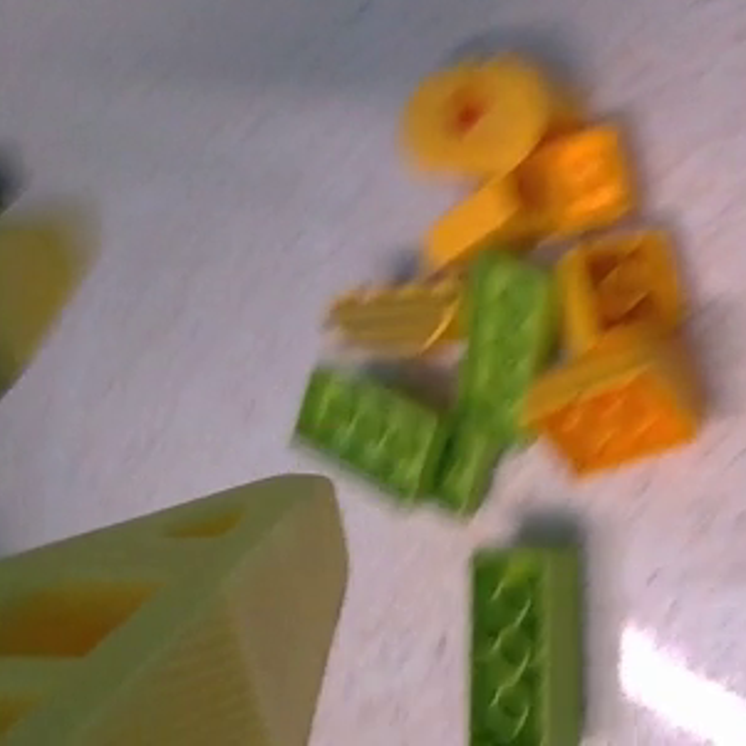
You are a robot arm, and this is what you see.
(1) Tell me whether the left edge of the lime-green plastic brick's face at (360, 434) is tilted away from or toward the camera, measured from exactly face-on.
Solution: away
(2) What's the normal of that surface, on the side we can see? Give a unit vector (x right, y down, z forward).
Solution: x=-0.69, y=0.01, z=-0.72
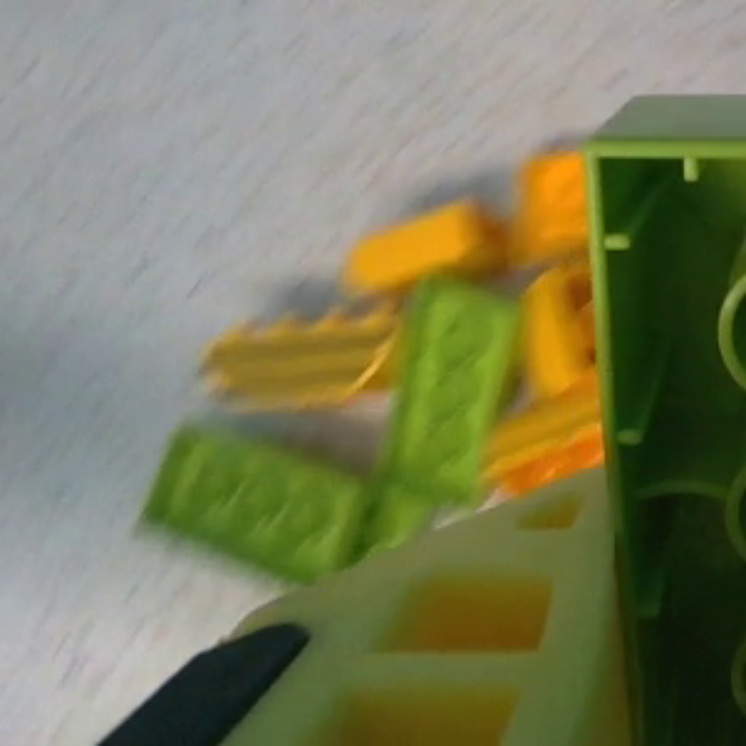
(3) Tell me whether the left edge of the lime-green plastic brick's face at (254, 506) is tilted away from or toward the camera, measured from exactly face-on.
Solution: away
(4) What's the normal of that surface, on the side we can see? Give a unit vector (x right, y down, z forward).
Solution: x=-0.51, y=-0.10, z=-0.85
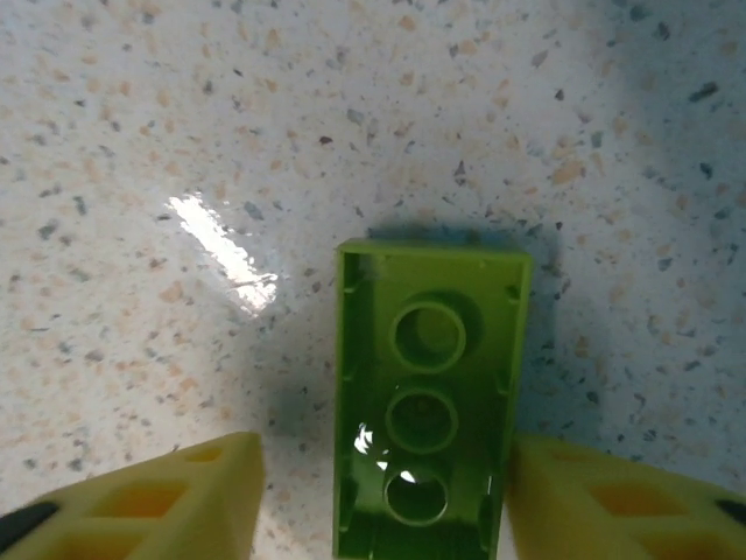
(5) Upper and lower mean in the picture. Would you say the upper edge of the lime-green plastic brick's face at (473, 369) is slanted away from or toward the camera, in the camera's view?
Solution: toward
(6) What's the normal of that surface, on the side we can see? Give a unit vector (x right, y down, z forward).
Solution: x=-0.16, y=0.23, z=-0.96
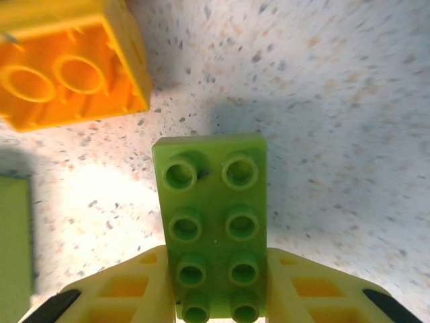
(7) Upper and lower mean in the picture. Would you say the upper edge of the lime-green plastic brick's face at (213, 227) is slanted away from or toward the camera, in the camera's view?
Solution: toward
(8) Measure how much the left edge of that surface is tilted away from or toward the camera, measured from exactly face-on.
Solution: 2° away
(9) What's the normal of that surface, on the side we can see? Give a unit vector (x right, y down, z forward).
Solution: x=-0.02, y=0.26, z=-0.96
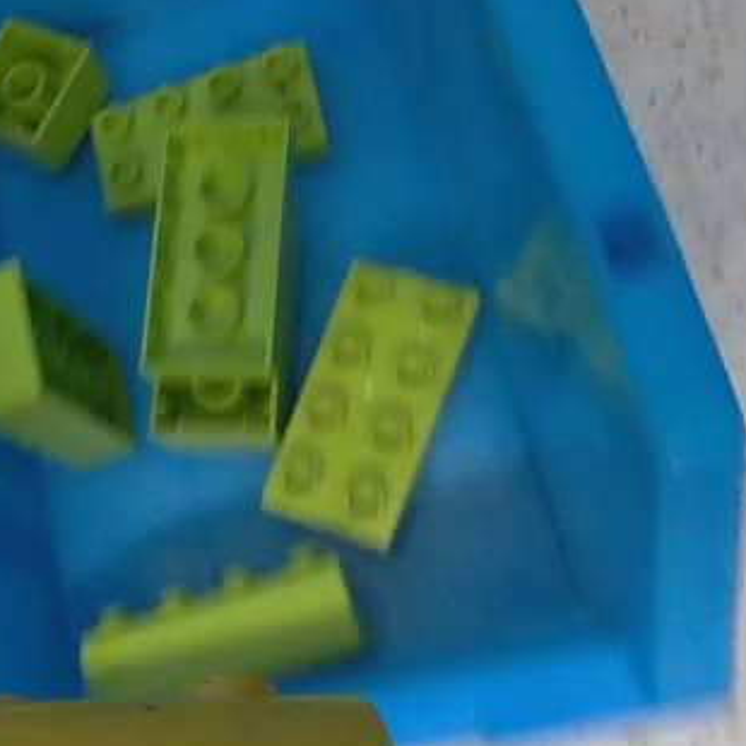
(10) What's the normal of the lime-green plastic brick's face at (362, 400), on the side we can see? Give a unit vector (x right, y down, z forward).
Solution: x=-0.06, y=-0.26, z=-0.96
